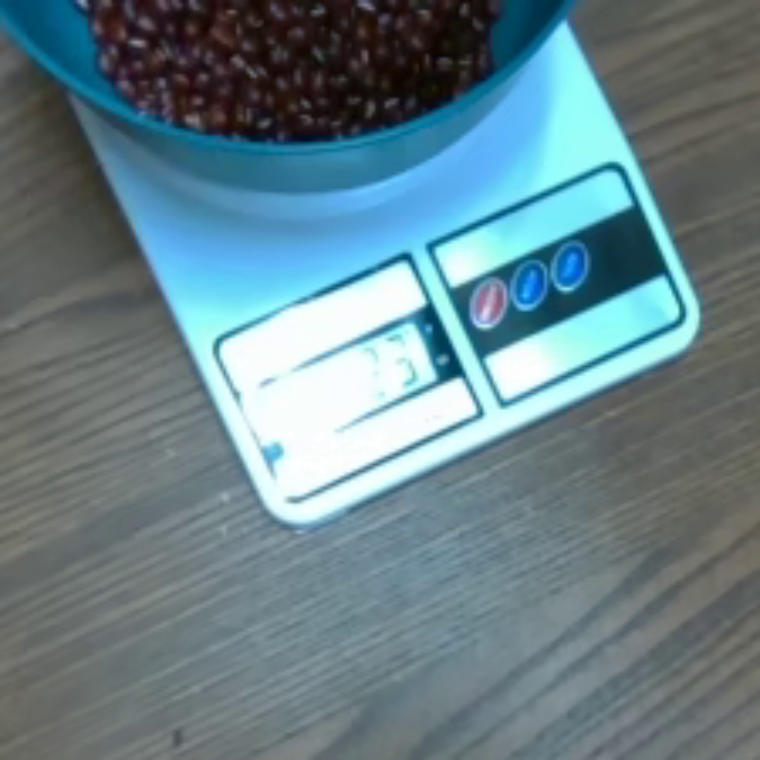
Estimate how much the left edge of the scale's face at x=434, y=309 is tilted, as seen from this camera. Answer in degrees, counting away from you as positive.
-4
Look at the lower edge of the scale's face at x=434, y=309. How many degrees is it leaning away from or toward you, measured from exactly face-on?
Toward by 14 degrees.
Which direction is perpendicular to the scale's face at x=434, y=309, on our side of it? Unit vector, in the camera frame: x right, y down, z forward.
(0.02, -0.18, -0.98)
